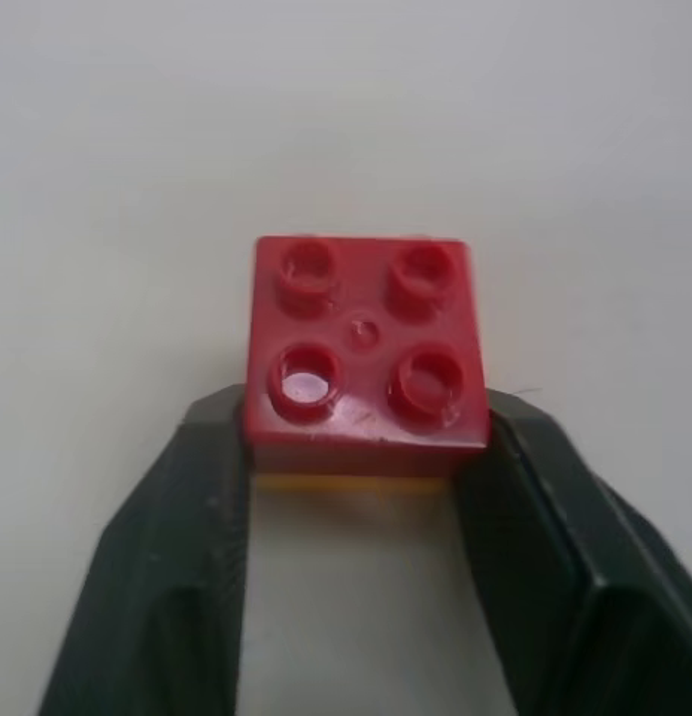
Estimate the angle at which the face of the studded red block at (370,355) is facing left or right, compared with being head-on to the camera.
7° right
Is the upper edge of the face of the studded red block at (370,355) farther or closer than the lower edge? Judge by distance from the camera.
farther
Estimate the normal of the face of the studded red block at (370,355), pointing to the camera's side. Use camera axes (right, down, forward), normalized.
(0.07, -0.39, -0.92)
